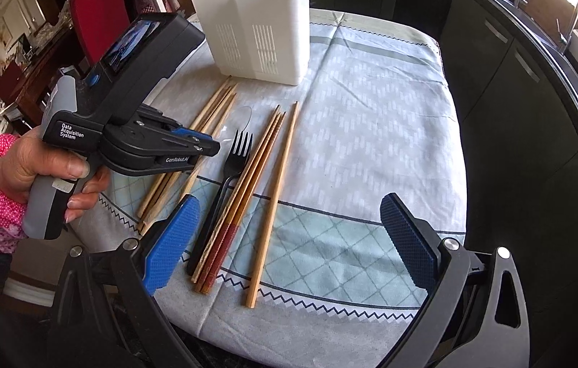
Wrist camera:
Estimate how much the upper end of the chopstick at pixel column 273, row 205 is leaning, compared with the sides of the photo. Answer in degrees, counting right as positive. 13
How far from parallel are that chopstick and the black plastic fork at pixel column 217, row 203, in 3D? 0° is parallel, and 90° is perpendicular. 7°.
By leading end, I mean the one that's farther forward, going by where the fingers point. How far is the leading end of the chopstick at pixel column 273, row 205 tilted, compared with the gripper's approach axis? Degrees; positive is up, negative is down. 42
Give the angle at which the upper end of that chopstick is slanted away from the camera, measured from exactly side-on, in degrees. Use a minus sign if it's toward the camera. 18
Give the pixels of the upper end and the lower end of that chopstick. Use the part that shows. column 297, row 102 and column 248, row 307
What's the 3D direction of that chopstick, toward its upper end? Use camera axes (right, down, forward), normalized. (0.20, -0.92, 0.35)
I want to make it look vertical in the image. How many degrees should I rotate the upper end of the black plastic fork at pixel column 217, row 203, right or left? Turn it left by 23°.
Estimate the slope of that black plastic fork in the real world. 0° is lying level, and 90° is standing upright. 1°.
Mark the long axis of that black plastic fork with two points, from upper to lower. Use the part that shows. column 249, row 132 and column 188, row 274
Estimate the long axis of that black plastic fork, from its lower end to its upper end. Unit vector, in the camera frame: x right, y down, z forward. (0.30, -0.90, 0.31)
